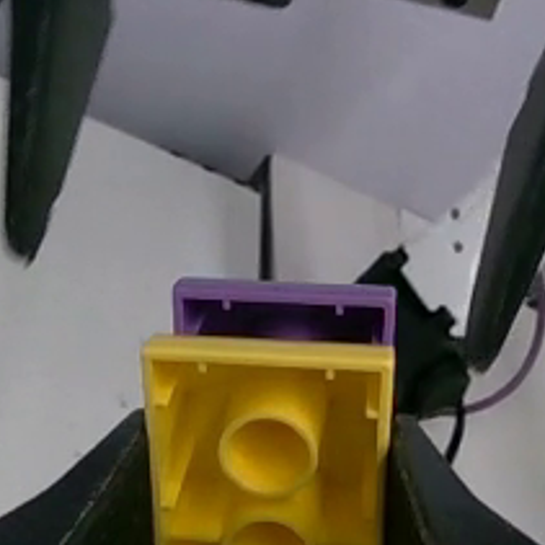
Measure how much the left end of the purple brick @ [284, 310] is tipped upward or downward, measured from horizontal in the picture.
Up by 2 degrees.
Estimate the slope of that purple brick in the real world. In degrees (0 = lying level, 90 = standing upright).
32 degrees.
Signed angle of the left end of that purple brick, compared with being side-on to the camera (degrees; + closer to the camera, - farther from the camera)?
-6
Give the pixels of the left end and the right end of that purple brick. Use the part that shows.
[173, 306] and [394, 314]
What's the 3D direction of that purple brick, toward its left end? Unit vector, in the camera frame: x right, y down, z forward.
[-0.99, -0.03, 0.12]
